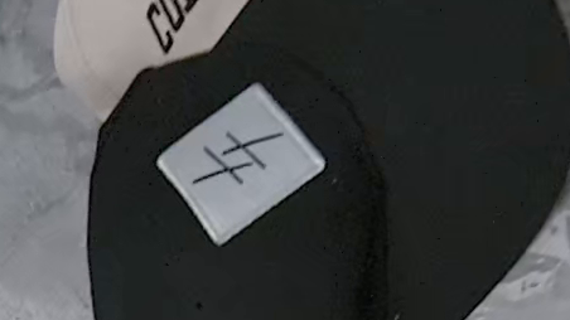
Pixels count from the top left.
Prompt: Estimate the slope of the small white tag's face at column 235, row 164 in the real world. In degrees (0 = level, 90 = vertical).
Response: 23 degrees

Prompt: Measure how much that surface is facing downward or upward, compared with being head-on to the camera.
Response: upward by 40 degrees

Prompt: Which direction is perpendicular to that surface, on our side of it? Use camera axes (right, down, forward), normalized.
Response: [-0.20, -0.62, -0.76]

